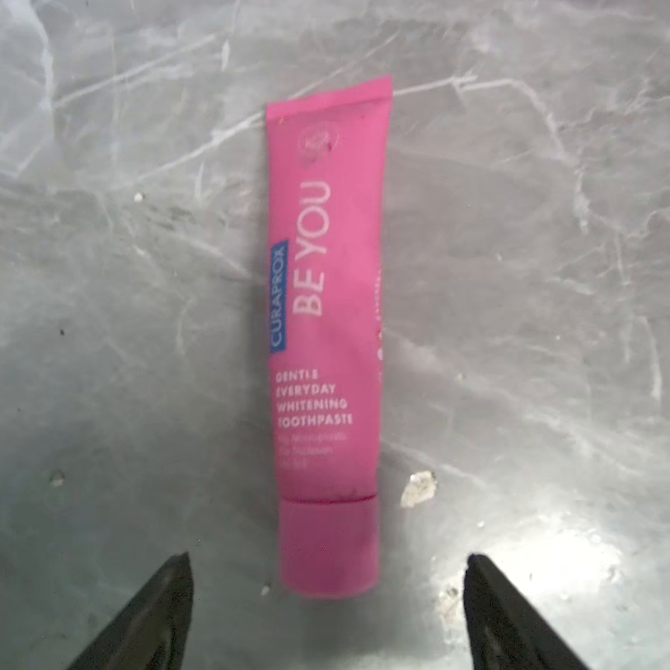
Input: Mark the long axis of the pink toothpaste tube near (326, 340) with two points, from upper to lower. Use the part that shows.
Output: (325, 75) and (327, 598)
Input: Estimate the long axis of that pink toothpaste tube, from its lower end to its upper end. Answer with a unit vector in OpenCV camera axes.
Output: (-0.01, -0.99, 0.15)
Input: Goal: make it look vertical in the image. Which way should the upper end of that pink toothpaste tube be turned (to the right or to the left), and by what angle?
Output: 0 degrees
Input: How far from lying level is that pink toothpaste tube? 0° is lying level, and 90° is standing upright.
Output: 1 degree
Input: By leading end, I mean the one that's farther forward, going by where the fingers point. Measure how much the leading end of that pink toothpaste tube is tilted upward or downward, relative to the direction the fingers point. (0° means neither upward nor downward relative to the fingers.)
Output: 57 degrees upward
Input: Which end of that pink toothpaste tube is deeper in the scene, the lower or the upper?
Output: The upper end
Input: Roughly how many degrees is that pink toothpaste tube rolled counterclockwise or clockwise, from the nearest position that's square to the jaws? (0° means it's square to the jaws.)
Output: 0 degrees
